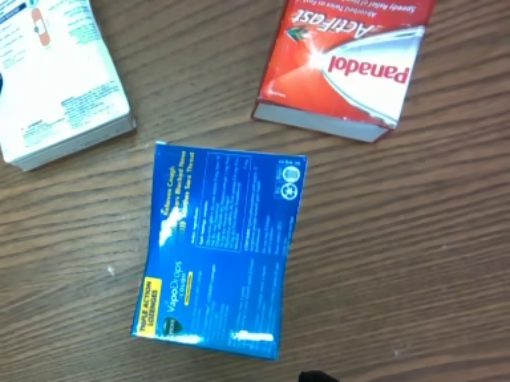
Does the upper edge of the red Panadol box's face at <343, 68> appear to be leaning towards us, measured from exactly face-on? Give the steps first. Normal (right, down, forward): x=0.19, y=-0.11, z=-0.98
Result: Nope
